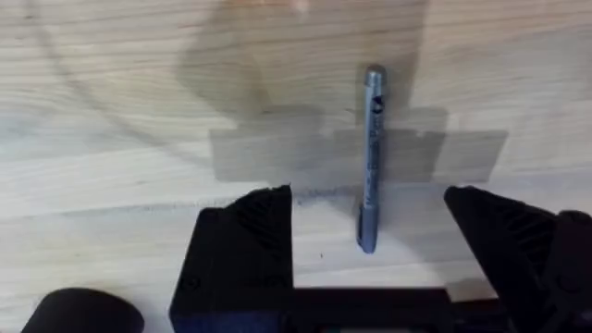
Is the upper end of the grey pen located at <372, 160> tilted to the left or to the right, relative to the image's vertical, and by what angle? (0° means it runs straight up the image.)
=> 3 degrees right
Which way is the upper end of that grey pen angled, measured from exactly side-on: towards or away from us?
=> towards
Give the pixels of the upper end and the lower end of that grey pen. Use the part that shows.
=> <377, 65> and <366, 252>
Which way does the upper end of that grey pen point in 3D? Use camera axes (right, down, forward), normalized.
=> (-0.09, -0.81, -0.58)
